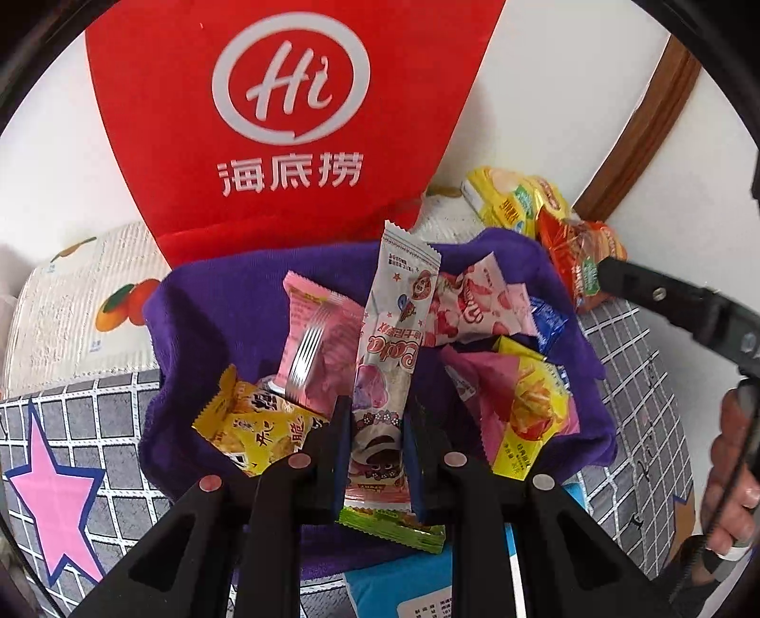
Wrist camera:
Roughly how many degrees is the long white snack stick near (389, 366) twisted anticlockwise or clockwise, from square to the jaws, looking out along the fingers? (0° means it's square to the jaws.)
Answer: Clockwise by 10°.
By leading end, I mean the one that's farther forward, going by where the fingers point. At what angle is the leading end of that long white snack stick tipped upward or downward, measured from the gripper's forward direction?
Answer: Up by 69°.
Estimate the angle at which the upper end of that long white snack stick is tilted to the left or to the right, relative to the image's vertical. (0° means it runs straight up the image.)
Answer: Right by 10°.
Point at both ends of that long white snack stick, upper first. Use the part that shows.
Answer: (412, 223) and (363, 507)
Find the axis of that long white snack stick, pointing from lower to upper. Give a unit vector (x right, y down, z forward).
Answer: [0.17, -0.97, 0.17]
